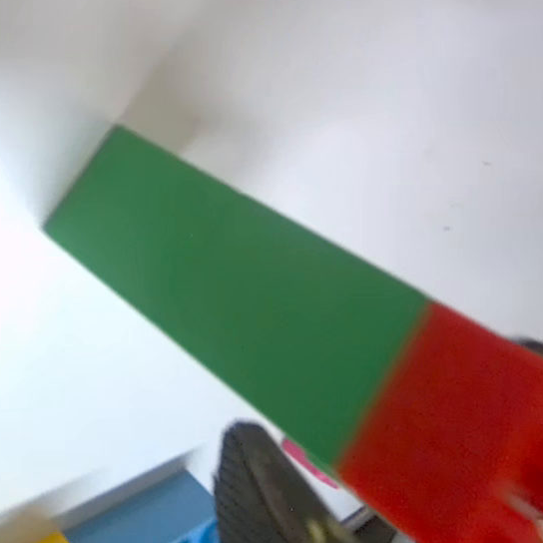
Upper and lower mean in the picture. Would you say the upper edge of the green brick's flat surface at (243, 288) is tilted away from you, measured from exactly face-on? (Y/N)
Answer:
Y
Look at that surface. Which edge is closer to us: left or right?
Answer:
The right edge.
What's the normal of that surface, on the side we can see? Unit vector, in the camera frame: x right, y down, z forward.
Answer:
[-0.18, -0.24, -0.95]
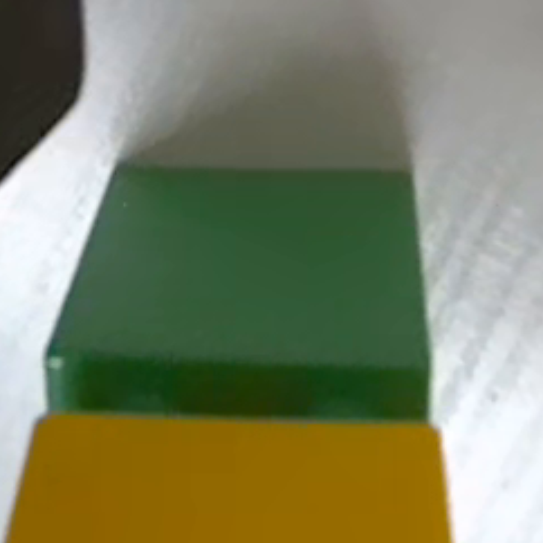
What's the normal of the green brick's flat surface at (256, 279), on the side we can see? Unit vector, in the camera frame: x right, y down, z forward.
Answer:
[0.02, -0.87, -0.50]
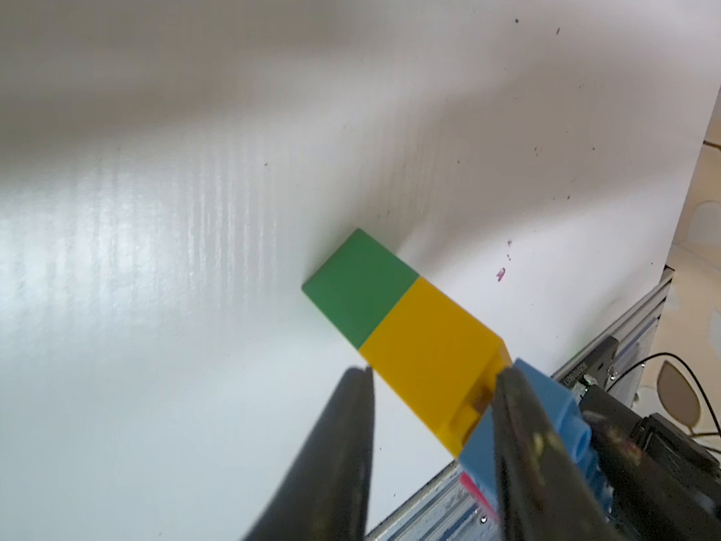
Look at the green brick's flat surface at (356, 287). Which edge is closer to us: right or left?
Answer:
The right edge.
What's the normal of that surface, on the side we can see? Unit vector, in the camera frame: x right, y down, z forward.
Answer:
[-0.42, -0.49, -0.77]
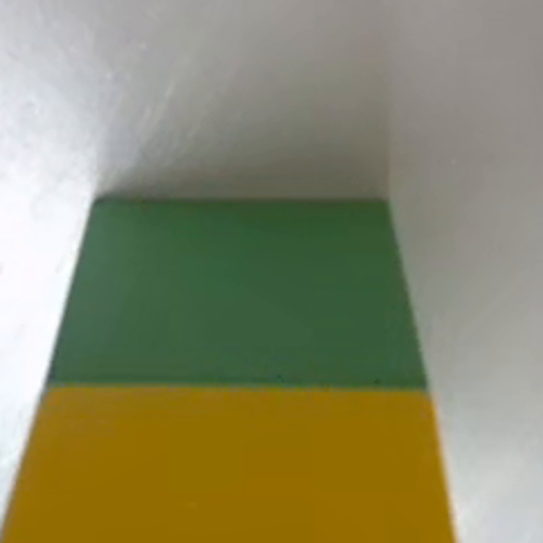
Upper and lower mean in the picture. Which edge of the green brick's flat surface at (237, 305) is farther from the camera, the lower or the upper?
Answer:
The upper edge.
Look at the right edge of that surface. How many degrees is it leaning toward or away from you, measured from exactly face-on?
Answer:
Away from me by 2°.
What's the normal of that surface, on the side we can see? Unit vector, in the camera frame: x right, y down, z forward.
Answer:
[0.02, -0.91, -0.42]
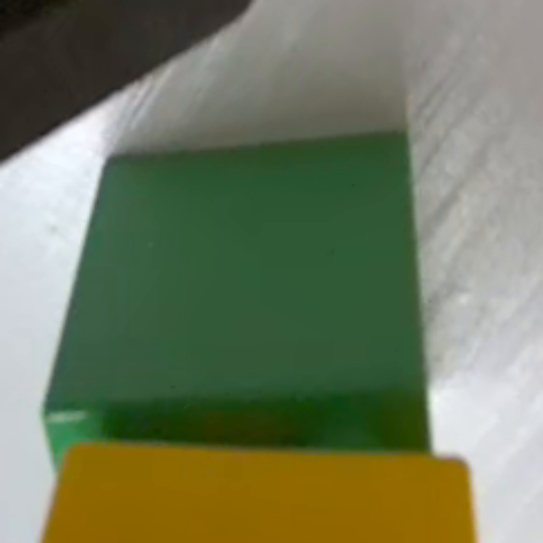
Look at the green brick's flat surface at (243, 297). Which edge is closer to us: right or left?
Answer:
The right edge.
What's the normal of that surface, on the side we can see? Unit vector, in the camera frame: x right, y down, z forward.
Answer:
[-0.09, -0.78, -0.62]
